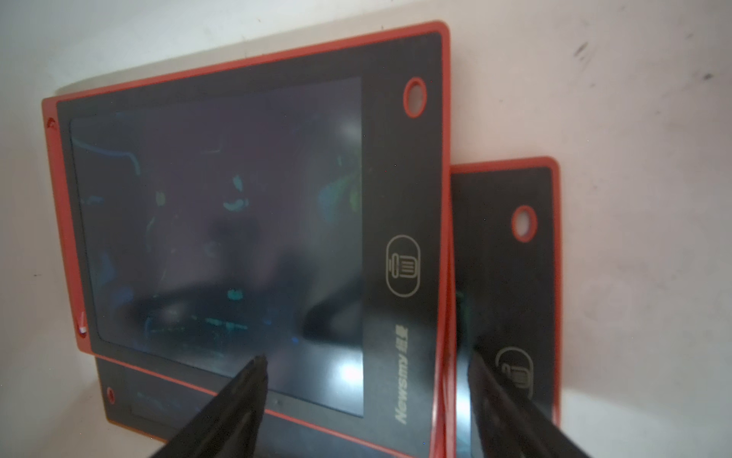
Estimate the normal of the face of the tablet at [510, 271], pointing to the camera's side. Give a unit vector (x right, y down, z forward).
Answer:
[-0.29, 0.12, -0.95]
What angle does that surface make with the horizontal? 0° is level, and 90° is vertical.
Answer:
1 degree
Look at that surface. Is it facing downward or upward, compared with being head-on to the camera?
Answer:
downward
